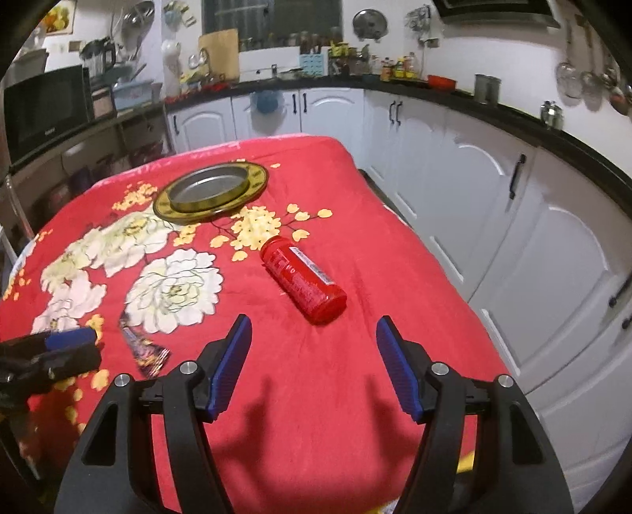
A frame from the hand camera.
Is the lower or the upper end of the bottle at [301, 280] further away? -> Upper
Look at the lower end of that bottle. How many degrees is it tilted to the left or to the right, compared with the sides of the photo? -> Right by 40 deg
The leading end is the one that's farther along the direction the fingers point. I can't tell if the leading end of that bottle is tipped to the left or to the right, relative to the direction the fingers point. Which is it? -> Left
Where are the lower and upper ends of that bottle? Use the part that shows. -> [334, 319] and [268, 240]
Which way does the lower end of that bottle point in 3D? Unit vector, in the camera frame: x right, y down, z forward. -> [0.57, 0.59, -0.57]
